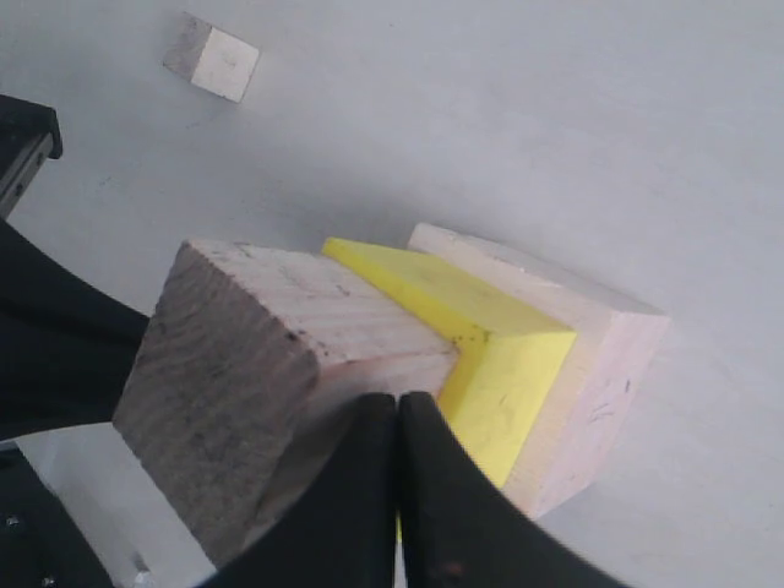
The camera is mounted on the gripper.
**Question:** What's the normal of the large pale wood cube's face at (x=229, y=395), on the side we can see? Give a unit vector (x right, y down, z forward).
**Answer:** [-0.57, -0.07, -0.82]

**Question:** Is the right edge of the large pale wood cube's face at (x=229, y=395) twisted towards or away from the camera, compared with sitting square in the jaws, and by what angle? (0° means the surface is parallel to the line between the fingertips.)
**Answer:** Towards by 36 degrees.

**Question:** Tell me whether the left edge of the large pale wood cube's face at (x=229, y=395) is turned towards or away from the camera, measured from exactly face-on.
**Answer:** Away.

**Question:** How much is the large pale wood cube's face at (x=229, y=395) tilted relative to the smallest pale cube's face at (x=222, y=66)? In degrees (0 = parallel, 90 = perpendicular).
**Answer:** 88 degrees.

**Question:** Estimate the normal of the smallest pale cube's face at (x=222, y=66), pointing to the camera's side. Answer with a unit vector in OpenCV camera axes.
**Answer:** [0.66, 0.52, -0.54]

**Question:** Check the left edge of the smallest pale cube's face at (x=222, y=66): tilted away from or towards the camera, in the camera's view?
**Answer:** Towards.

